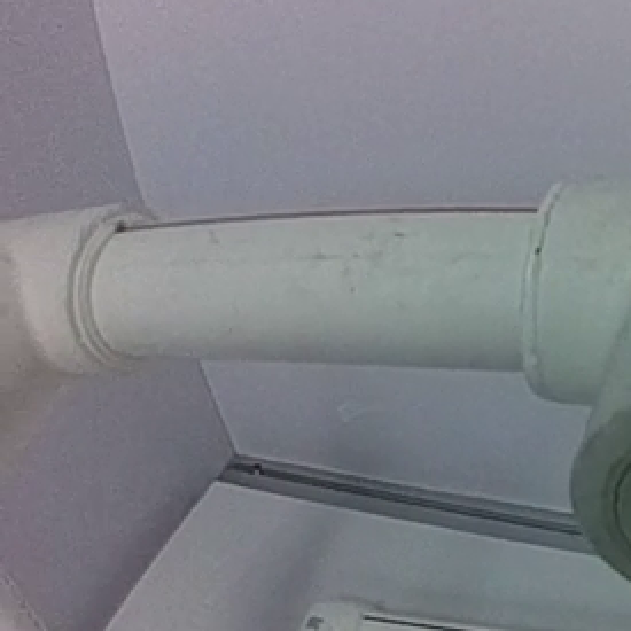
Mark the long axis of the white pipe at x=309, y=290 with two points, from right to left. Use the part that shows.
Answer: x=528, y=301 and x=90, y=288
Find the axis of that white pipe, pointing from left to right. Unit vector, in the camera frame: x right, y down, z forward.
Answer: [0.82, 0.05, -0.56]
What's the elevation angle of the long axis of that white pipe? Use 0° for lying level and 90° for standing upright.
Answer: 1 deg
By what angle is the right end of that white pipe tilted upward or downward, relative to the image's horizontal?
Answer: 2 deg downward
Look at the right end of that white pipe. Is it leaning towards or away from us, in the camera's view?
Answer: Towards us
